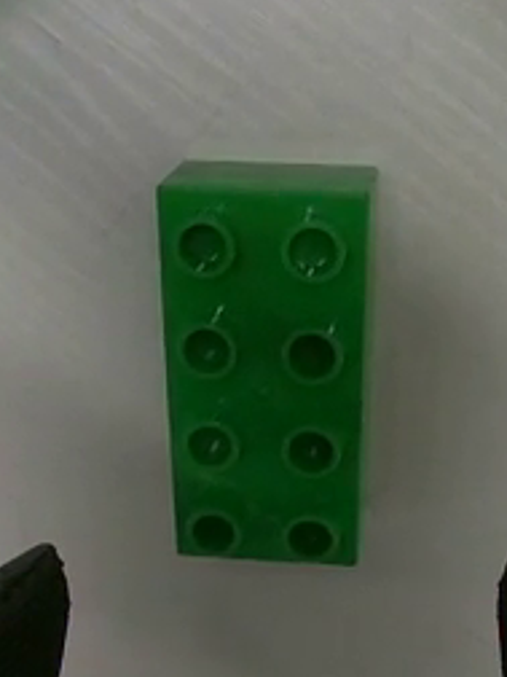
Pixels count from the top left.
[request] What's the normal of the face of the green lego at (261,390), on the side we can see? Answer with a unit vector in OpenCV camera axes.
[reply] (-0.12, 0.34, -0.93)
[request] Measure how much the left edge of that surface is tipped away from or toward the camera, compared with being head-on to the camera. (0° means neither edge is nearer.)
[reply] Away by 7 degrees.
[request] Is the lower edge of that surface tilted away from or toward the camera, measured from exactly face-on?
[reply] Away.
